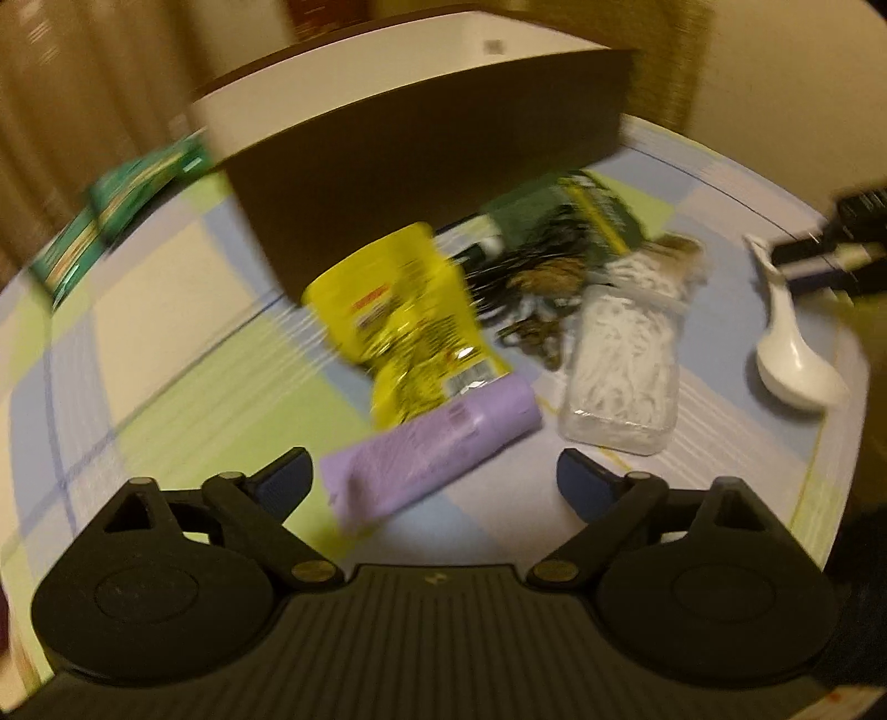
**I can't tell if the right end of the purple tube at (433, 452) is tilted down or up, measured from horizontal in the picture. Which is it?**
Up.

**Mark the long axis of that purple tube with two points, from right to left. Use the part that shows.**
(536, 396) and (328, 503)

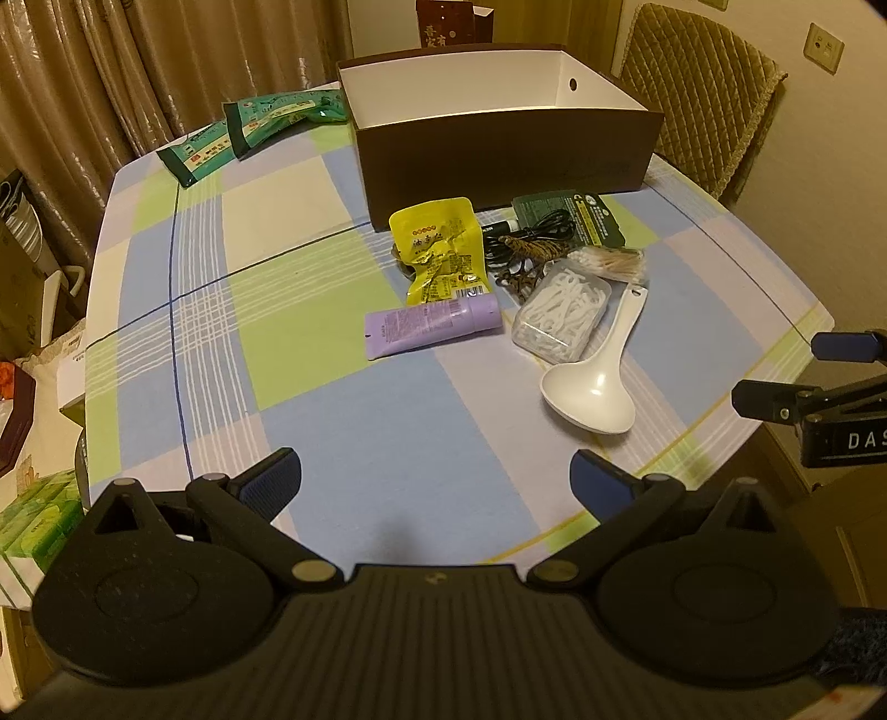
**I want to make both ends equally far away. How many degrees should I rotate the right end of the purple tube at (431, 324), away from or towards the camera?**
Turn it 8 degrees away from the camera.

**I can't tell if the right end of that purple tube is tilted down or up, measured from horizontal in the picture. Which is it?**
Up.

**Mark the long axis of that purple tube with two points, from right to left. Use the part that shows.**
(499, 308) and (363, 340)

